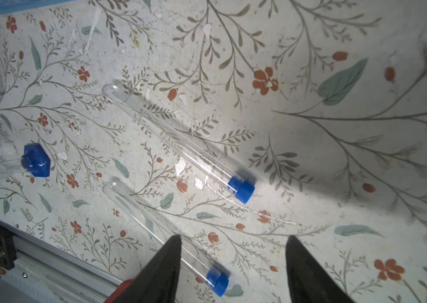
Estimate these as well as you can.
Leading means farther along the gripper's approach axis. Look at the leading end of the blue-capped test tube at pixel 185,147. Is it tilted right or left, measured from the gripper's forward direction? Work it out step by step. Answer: Ends: left 104,85; right 250,197
Axis, right to left (right, down, forward): [-0.80, -0.57, 0.21]
Fingers: [0.10, -0.47, 0.88]
Result: left
